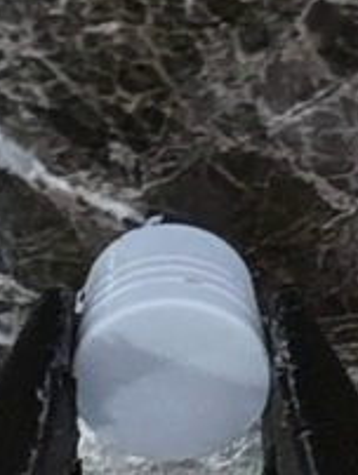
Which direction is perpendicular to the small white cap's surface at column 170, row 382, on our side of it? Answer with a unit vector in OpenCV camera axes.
x=0.02, y=0.46, z=-0.89

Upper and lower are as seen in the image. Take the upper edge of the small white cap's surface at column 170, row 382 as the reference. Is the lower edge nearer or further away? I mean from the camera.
Further away.

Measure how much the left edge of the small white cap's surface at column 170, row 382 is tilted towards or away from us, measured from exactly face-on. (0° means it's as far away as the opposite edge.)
Towards by 1 degree.

